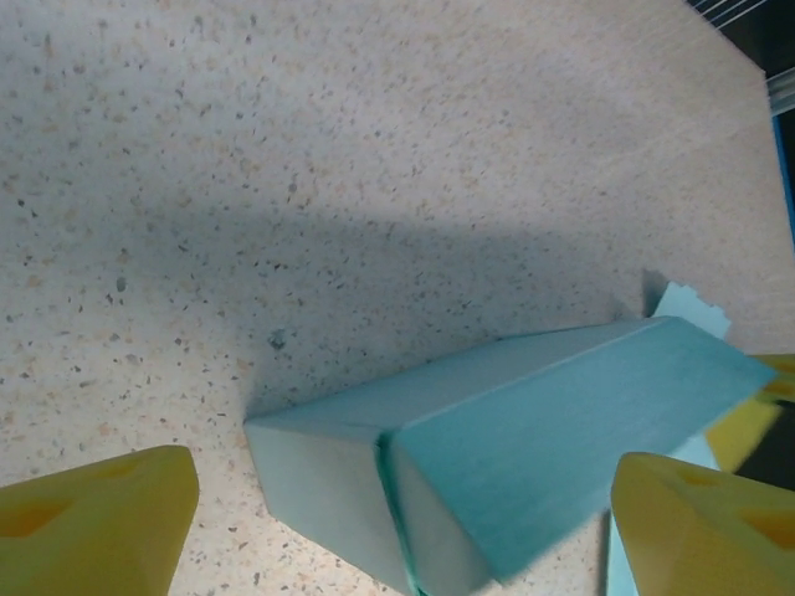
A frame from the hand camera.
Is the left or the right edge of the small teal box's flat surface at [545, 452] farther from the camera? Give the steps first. Normal (right, down, forward): x=0.22, y=-0.79, z=-0.57
Result: Right.
